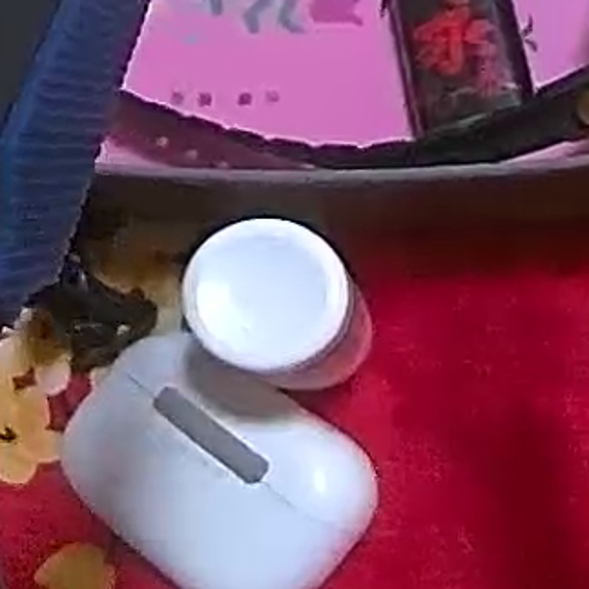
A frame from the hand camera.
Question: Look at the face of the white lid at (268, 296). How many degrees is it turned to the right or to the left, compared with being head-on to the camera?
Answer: Left by 14°.

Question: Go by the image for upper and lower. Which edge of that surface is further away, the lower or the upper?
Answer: Upper.

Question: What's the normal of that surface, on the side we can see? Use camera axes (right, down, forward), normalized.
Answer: (-0.22, -0.19, -0.96)

